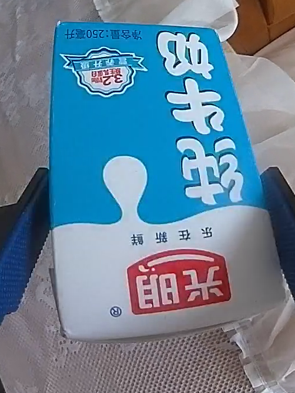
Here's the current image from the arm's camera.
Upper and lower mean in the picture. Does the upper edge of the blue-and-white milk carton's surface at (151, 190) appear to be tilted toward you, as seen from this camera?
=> no
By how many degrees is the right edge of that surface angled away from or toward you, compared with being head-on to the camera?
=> 5 degrees away from me
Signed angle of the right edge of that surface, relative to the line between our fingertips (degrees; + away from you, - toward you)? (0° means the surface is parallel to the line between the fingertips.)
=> 5
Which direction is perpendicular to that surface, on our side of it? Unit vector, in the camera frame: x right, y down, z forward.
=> [0.08, -0.25, -0.97]
